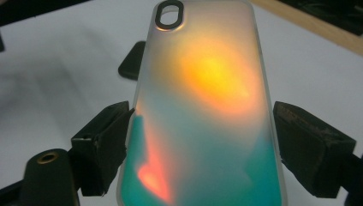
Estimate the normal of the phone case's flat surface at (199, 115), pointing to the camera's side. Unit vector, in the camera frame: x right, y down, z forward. x=-0.06, y=-0.41, z=-0.91
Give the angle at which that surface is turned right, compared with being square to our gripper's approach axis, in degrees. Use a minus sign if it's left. -5
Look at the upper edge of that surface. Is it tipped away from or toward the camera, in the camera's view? away from the camera
